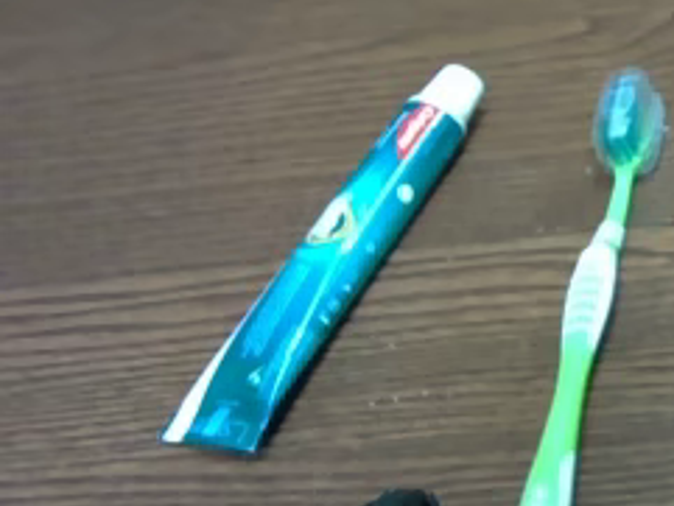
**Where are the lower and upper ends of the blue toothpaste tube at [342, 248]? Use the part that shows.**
[194, 453] and [471, 71]

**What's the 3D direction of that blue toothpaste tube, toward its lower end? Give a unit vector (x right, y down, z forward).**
(-0.48, 0.78, -0.39)

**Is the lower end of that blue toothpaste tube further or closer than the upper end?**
closer

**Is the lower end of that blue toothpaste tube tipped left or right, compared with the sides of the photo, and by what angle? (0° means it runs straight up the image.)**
left by 36 deg

